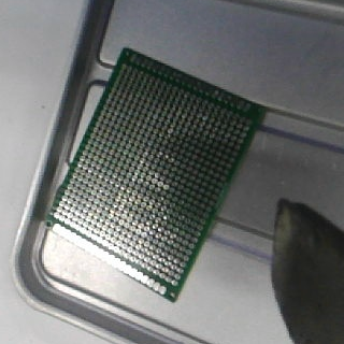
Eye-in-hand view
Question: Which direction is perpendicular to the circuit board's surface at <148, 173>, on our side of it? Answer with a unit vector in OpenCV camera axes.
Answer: [-0.20, 0.04, -0.98]

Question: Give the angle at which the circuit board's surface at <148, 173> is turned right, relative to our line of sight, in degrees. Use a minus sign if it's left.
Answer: -14

